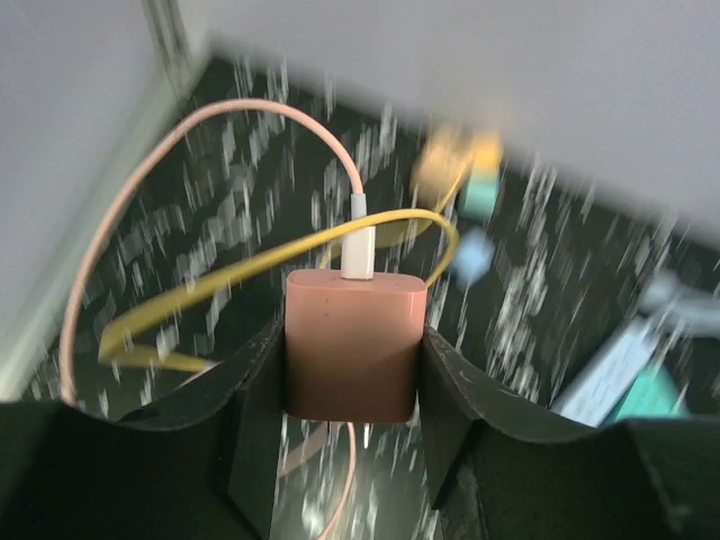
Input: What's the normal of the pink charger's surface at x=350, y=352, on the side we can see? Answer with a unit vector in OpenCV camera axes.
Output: x=-0.02, y=0.12, z=-0.99
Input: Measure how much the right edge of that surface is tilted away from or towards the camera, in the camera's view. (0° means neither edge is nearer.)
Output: Towards the camera by 2 degrees.
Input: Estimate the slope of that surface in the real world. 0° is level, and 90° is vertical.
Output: 29 degrees.
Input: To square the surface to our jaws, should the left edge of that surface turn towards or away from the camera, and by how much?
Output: Turn it towards the camera by 1 degree.
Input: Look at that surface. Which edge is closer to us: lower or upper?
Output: The upper edge.
